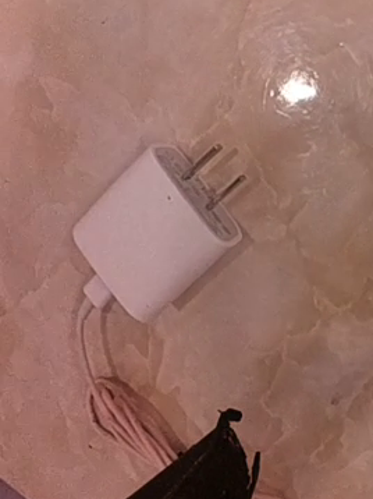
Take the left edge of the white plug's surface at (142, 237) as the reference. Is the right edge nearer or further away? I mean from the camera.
nearer
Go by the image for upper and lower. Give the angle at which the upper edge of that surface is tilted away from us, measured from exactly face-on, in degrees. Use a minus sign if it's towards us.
-11
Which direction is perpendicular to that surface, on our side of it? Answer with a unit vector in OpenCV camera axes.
x=-0.34, y=0.19, z=-0.92
